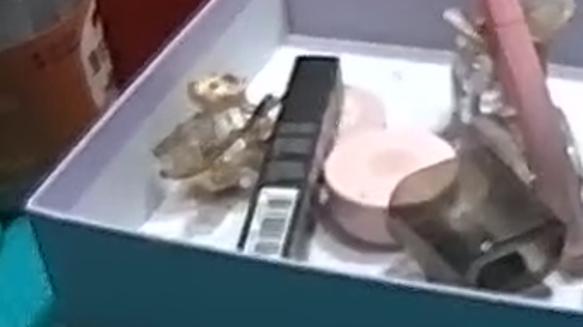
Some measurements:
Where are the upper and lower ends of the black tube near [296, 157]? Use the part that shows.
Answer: [324, 55] and [269, 260]
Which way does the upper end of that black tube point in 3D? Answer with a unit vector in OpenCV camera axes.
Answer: x=0.19, y=-0.69, z=0.70
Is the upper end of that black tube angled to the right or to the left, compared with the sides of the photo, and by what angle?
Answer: 15 degrees to the right
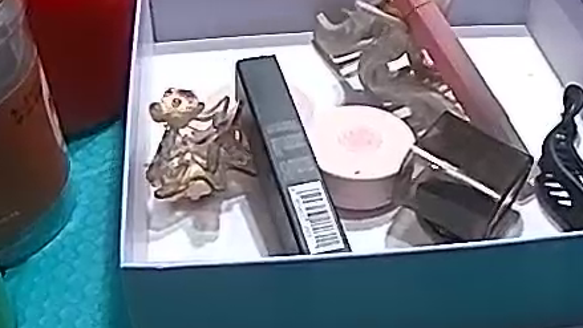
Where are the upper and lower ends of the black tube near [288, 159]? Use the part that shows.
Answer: [249, 57] and [327, 261]
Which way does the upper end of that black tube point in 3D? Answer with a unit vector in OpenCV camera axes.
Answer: x=-0.28, y=-0.73, z=0.62
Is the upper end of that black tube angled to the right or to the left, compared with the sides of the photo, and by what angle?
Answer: 21 degrees to the left
